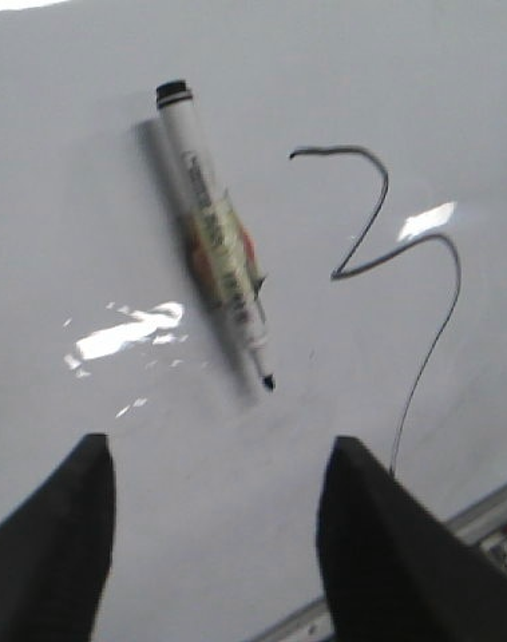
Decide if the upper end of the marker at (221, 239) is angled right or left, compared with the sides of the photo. Left.
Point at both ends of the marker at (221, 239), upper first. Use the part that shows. (169, 82) and (271, 390)
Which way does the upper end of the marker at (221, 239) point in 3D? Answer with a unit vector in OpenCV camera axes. [-0.30, -0.92, -0.24]
